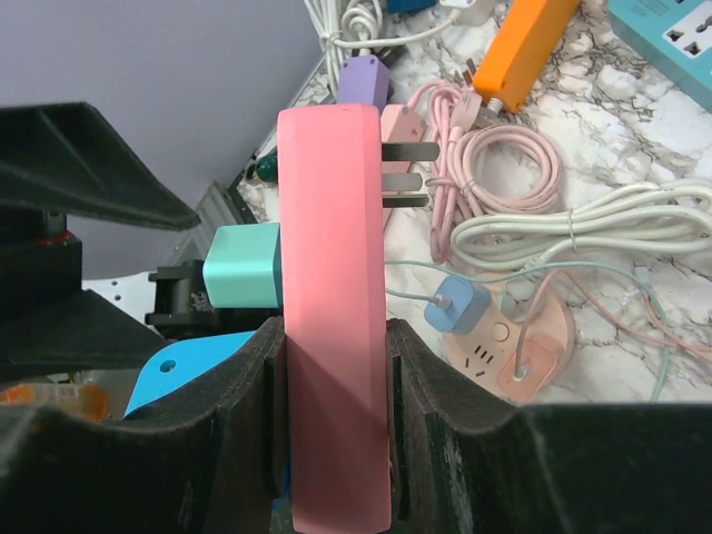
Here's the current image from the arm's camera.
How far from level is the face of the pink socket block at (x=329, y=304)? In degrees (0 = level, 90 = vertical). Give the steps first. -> Normal (right, down, forward): [-0.04, 0.00, -1.00]
Up: [-0.62, -0.24, -0.75]
Result: 39°
